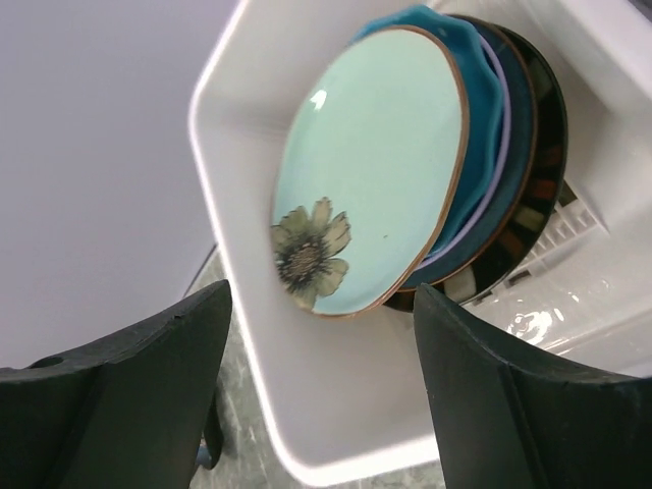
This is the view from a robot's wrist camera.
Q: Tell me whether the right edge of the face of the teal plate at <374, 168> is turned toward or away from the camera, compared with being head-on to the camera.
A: toward the camera
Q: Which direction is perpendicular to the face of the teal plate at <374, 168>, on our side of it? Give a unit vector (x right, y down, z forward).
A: (-0.77, -0.04, -0.64)
